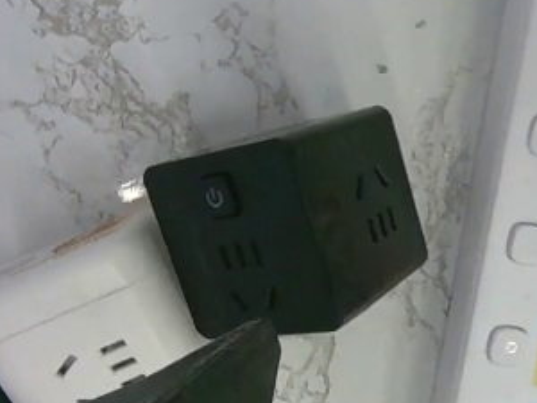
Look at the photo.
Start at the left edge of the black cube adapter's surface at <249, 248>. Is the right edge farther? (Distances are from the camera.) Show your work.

Normal (right, down, forward): [-0.53, 0.27, -0.80]
Result: no

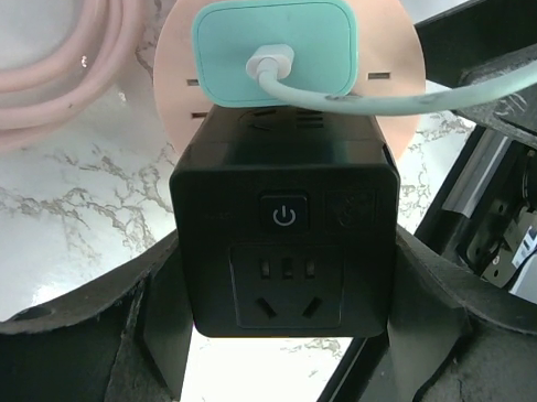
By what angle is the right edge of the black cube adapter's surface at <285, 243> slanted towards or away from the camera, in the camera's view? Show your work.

Normal (right, down, forward): [-0.08, 0.38, -0.92]
Result: 3 degrees towards

